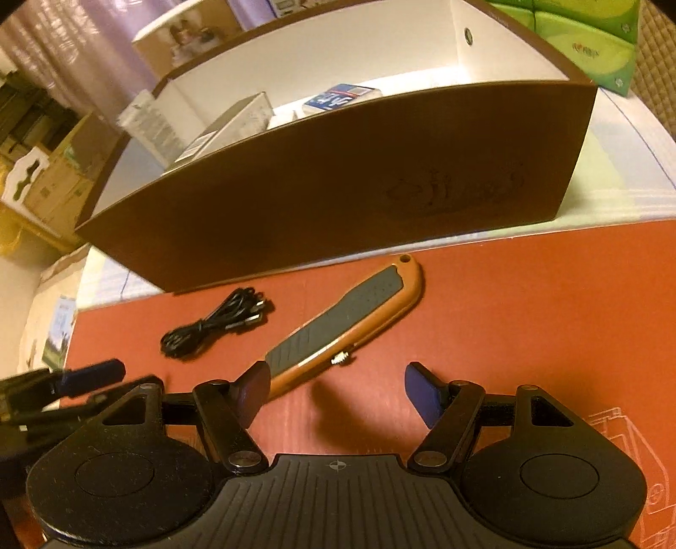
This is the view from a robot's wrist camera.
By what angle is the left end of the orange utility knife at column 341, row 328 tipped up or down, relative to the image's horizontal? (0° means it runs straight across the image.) 36° down
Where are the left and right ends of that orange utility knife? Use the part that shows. column 260, row 386 and column 421, row 268
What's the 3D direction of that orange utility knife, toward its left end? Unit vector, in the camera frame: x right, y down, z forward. (-0.80, 0.59, -0.02)
